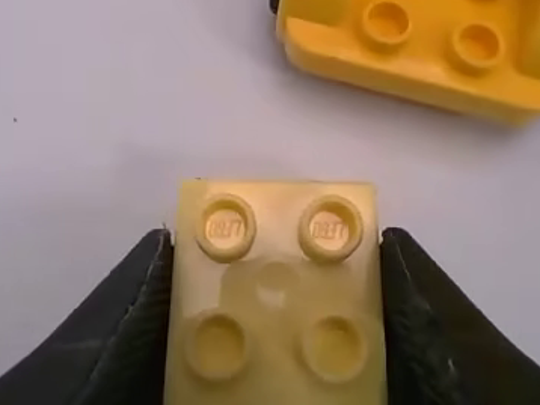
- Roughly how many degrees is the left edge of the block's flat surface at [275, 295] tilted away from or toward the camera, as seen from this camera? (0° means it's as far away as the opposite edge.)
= 2° toward
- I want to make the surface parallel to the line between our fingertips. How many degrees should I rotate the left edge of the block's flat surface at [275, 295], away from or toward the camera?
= turn it 2° away from the camera
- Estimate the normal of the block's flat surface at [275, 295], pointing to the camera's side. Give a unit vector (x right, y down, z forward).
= x=0.03, y=-0.20, z=-0.98
